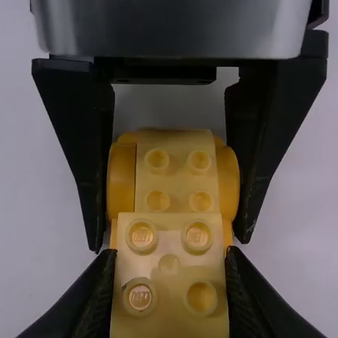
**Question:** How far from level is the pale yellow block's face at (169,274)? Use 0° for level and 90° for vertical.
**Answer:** 7°

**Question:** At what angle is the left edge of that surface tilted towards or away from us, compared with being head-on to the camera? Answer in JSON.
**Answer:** {"direction": "towards", "degrees": 6}

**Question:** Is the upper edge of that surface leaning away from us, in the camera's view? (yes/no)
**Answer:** yes

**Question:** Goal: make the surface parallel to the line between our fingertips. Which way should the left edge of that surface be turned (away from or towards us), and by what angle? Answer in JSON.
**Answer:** {"turn": "away", "degrees": 6}

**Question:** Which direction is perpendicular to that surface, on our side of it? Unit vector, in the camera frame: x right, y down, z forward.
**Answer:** [0.10, -0.47, -0.88]

